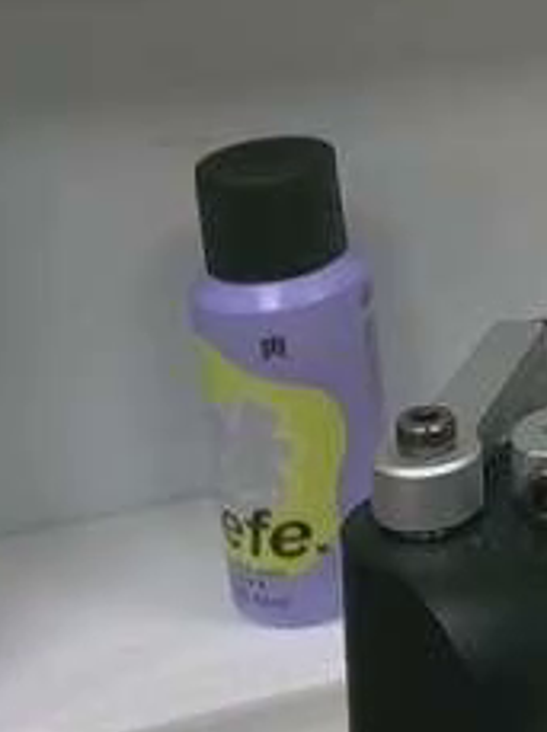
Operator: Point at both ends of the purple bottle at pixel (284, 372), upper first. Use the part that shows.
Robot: (274, 138) and (296, 626)
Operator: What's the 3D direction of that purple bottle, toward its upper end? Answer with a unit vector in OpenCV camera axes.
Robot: [-0.08, -0.94, -0.34]
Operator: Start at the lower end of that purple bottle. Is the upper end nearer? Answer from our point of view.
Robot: yes
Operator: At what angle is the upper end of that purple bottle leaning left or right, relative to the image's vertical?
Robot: 3° left
